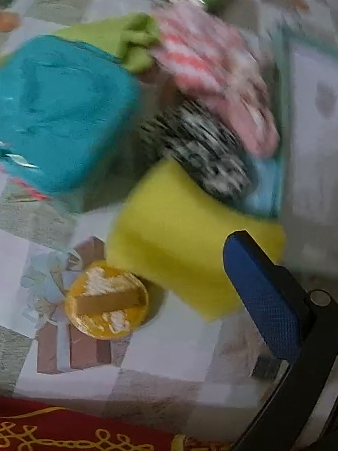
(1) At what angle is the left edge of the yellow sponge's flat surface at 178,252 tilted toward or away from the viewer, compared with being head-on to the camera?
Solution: Away from the viewer by 3°
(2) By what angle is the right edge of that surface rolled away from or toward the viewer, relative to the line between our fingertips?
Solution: Toward the viewer by 19°
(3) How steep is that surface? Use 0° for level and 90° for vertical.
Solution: 26°
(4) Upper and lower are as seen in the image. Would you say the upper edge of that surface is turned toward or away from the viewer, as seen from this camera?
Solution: Toward the viewer
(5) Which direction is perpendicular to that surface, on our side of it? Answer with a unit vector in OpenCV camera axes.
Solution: [-0.07, 0.22, -0.97]
